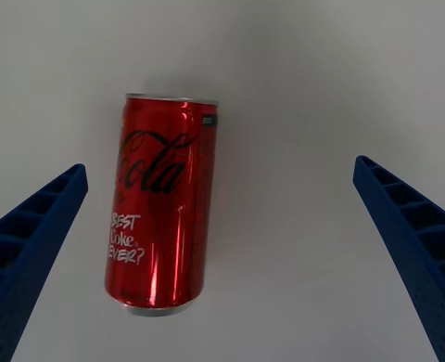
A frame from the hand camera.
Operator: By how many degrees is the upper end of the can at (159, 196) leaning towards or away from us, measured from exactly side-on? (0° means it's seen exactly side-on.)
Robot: towards by 14 deg
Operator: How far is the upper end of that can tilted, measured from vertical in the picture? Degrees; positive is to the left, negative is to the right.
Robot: -5
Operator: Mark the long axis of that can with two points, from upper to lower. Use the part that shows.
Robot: (168, 96) and (149, 316)
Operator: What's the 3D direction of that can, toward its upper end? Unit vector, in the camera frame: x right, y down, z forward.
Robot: x=0.07, y=-0.98, z=-0.18
